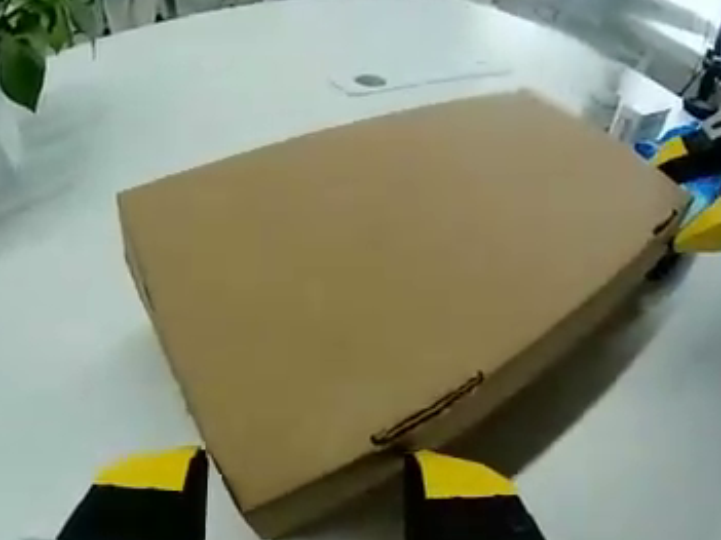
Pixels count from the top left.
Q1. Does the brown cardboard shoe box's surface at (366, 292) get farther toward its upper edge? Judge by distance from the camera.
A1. yes

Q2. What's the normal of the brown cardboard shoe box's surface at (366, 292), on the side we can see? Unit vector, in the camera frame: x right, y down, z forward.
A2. [0.07, -0.68, -0.73]

